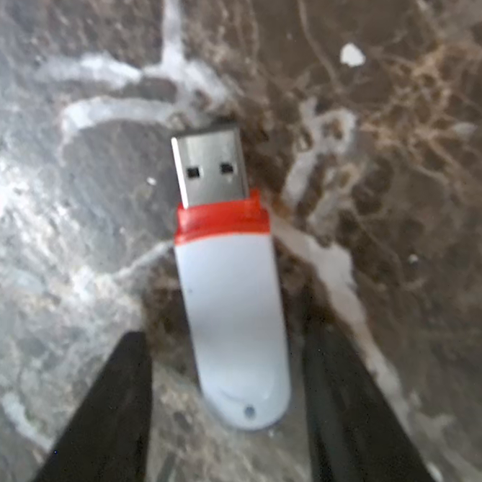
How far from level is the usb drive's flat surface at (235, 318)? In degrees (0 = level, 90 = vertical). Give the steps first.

Normal (right, down, forward): [-0.02, 0.50, -0.87]
Up: [-0.05, 0.49, -0.87]
Result: 2 degrees

